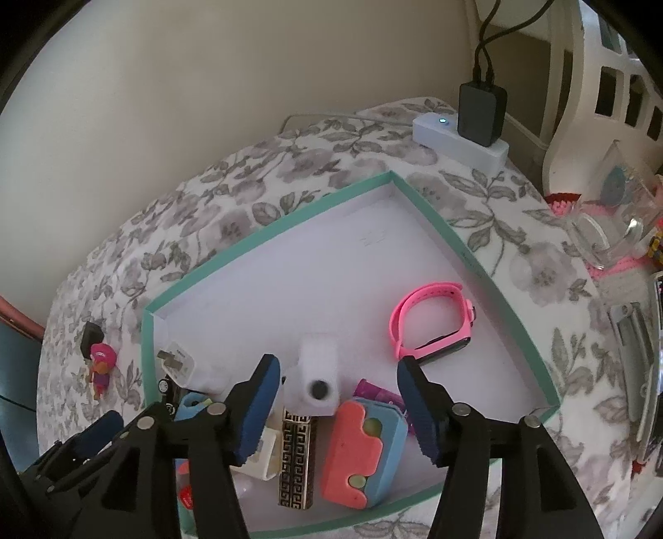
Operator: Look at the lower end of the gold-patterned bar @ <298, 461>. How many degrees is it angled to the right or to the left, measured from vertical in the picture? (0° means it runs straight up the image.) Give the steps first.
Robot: Ends: lower <296, 509>; upper <300, 412>
Result: 3° left
